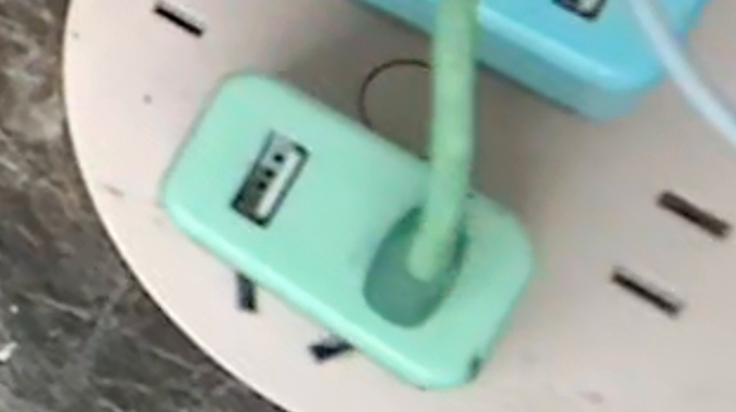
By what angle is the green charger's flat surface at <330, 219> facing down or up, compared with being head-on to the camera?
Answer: 4° up
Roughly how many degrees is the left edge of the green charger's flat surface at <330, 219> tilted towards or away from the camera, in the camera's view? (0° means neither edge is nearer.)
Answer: 1° away from the camera
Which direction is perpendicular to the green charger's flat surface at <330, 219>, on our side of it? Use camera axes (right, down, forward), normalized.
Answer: x=0.00, y=-0.07, z=-1.00
